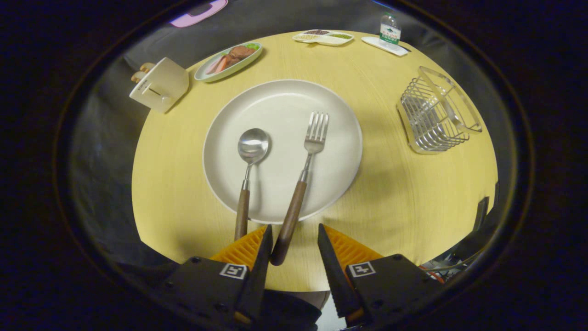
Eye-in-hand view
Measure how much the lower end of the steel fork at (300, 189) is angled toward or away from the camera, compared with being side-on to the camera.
23° toward the camera
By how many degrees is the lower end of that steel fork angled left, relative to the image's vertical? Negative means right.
17
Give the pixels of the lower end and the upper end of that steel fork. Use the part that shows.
(275, 265) and (322, 113)
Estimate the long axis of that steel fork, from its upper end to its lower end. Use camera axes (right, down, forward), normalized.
[-0.26, 0.87, -0.42]
